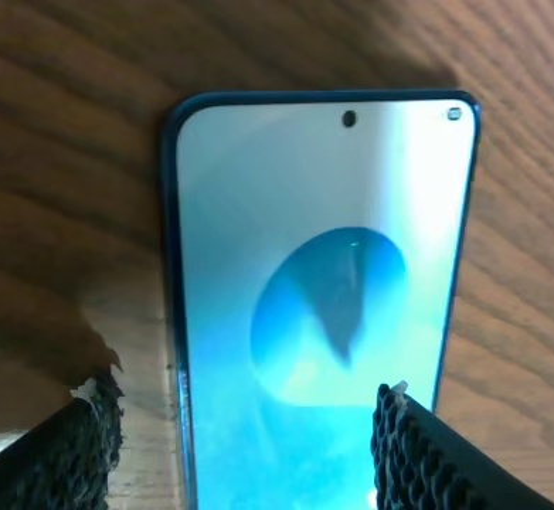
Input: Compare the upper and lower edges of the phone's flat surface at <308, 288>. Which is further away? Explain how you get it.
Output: Normal (right, down, forward): [0.44, 0.31, -0.84]
Result: The lower edge.
